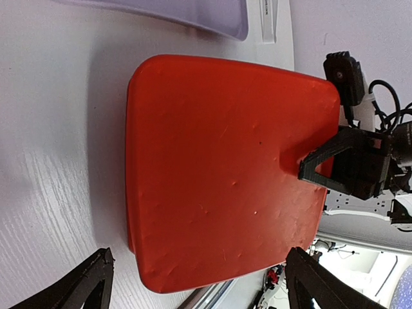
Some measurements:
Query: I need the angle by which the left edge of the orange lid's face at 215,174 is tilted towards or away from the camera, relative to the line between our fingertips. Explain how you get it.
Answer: Normal (right, down, forward): [0.34, 0.18, -0.92]
Line between the fingertips: [1.00, 0.00, 0.03]
Result: 19° towards the camera
